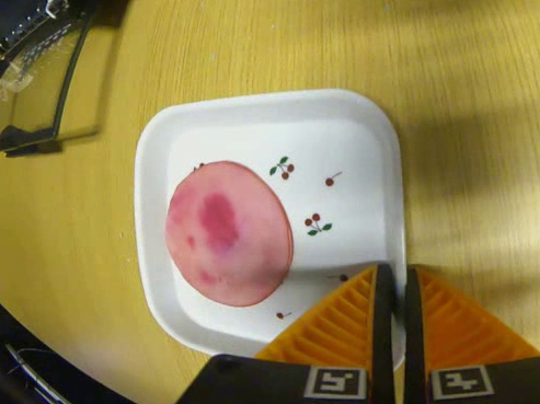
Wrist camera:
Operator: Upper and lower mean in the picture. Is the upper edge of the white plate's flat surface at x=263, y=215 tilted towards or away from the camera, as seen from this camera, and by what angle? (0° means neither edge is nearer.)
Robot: 4 degrees towards.
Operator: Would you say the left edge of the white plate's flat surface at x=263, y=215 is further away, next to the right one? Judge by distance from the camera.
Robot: Yes.
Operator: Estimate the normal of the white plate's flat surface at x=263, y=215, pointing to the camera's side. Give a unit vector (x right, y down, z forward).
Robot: x=-0.47, y=0.02, z=-0.88
